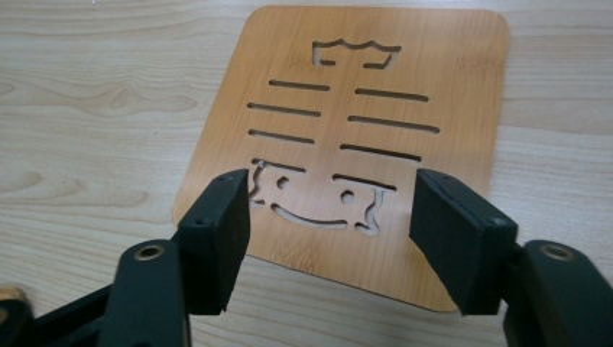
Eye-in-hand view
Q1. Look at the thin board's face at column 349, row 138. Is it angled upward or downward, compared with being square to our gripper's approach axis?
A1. upward

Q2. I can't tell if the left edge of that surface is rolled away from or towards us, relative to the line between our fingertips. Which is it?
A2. away from us

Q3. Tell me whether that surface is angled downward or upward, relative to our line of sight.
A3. upward

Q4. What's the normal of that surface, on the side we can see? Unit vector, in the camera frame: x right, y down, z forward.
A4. (-0.24, -0.31, -0.92)

